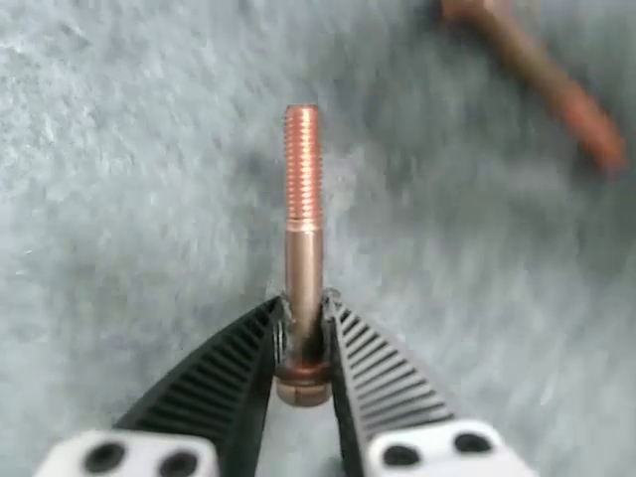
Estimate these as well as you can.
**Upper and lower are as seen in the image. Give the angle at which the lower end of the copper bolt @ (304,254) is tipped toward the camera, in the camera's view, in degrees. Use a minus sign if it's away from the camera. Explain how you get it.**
Ends: lower (305,405); upper (303,105)
Axis, upper to lower (right, down, forward): (0.00, 1.00, 0.03)
Result: -4

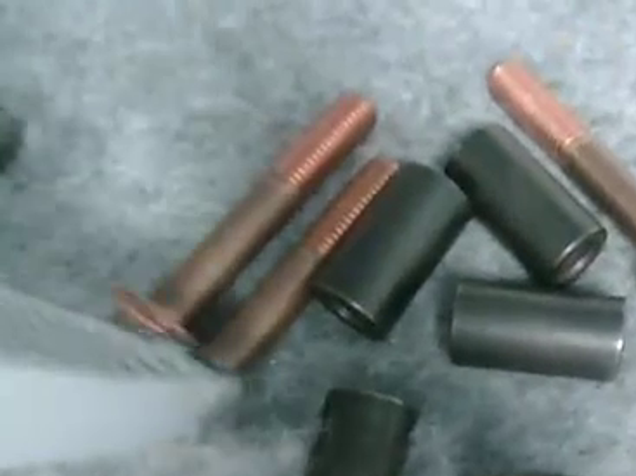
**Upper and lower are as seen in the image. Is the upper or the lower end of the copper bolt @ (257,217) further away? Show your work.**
Ends: upper (367,98); lower (144,339)
Axis, lower to upper (right, down, forward): (0.64, -0.73, 0.24)
Result: Upper

